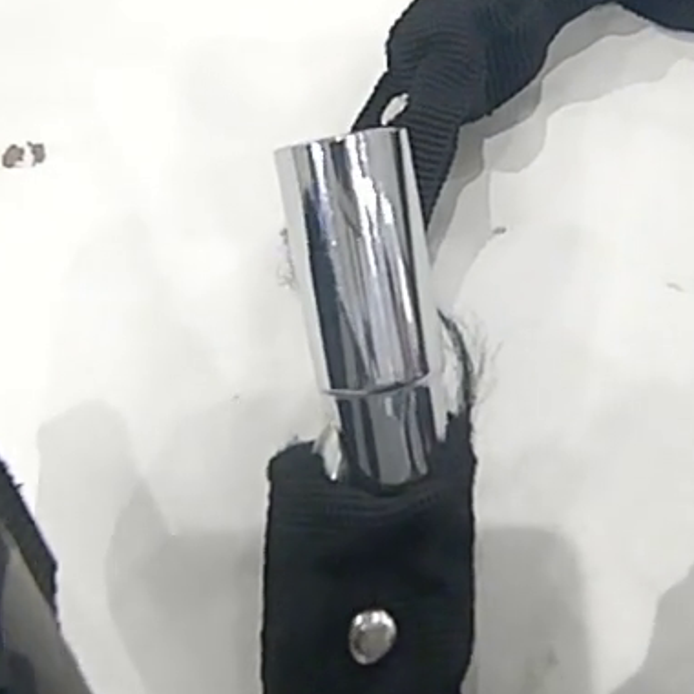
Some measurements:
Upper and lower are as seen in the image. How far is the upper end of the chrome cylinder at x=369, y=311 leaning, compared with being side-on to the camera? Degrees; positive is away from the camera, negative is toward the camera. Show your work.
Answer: Ends: upper x=335, y=135; lower x=403, y=485
Axis, lower to upper (right, down, forward): (-0.19, -0.98, -0.07)
Result: -2
